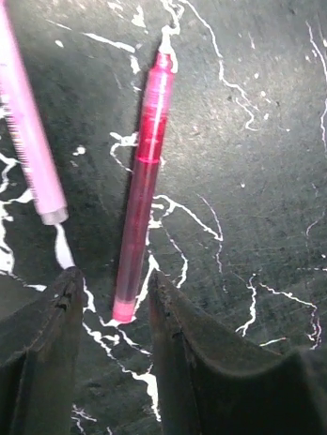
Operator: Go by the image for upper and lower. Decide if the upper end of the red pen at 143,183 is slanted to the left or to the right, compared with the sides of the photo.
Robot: to the right
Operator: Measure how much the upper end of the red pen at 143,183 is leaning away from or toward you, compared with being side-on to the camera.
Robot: toward me by 20°
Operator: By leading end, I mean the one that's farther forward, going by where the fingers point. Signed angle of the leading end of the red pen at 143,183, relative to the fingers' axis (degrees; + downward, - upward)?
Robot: -65
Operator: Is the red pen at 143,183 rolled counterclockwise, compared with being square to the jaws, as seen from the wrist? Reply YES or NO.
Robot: NO
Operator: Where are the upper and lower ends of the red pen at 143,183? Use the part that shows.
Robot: 168,33 and 120,323
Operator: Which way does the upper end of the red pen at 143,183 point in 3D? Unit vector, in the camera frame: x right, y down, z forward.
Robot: [0.17, -0.91, -0.38]
